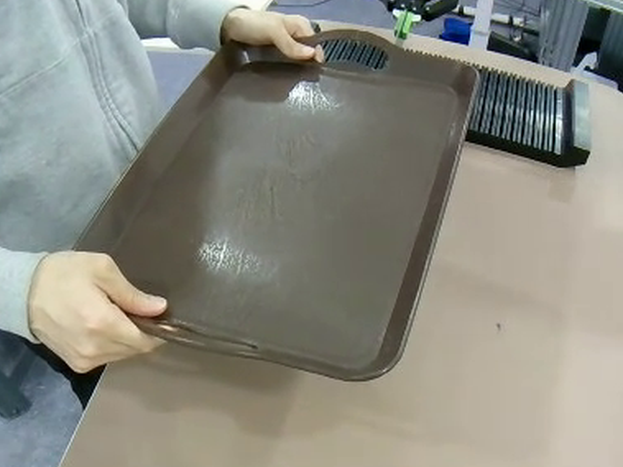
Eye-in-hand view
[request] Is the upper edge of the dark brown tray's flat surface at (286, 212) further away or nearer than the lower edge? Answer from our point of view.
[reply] further away
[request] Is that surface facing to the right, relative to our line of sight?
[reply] no
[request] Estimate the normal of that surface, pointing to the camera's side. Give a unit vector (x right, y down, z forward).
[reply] x=-0.13, y=-0.63, z=-0.76
